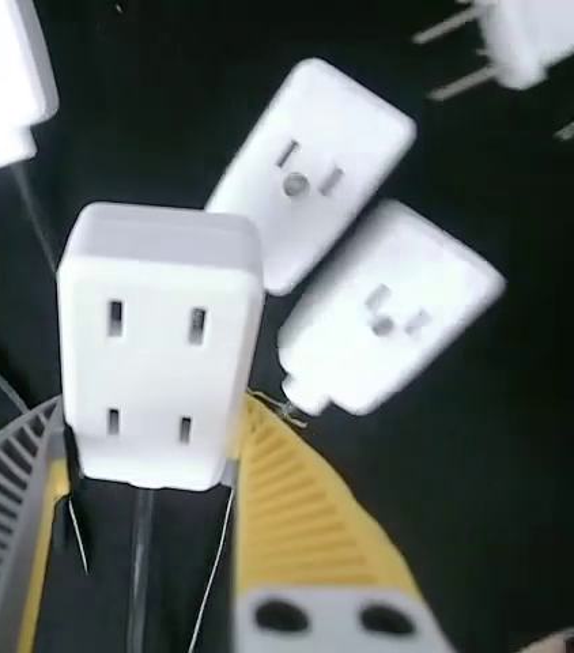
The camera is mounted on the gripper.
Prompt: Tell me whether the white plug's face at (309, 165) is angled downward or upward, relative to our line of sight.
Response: Downward.

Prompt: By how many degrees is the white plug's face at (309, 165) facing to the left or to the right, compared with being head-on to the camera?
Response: 8° to the right.

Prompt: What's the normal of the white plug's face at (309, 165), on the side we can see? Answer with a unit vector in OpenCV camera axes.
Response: x=0.10, y=0.41, z=-0.91

